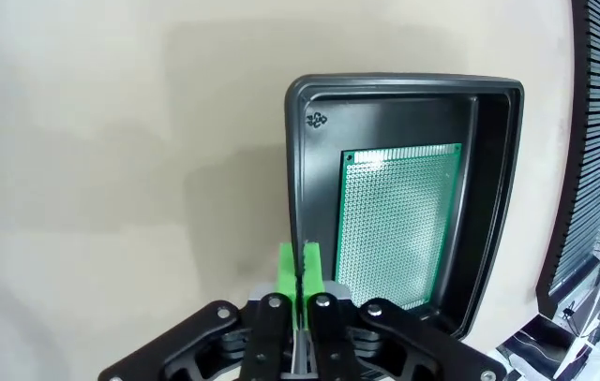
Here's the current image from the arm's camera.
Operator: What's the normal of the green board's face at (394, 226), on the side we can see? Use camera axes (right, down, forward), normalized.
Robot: (0.28, 0.38, -0.88)
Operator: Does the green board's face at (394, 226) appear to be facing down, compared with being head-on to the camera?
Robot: Yes
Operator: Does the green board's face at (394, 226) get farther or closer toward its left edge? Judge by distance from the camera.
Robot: Closer
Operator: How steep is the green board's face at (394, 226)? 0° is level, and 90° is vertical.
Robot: 6 deg
